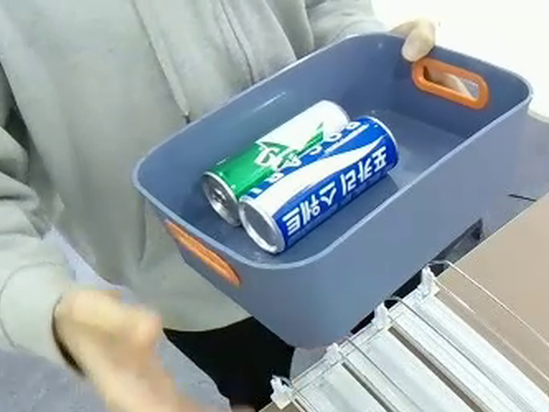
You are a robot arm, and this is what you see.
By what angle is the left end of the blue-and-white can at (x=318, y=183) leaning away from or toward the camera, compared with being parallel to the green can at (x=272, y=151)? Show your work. Ends: left (x=250, y=237); right (x=388, y=131)
Axis, right to left (right, down, forward): [-0.71, 0.56, -0.42]
Other ends: left (x=205, y=198); right (x=341, y=107)
Other axis, right to left: [-0.75, 0.56, -0.37]
Result: 3 degrees toward.
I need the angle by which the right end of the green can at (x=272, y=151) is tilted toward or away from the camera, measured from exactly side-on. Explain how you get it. Ends: right (x=341, y=107); left (x=205, y=198)
Axis, left to right (right, down, forward): [0.75, -0.56, 0.37]
Result: 25 degrees away.
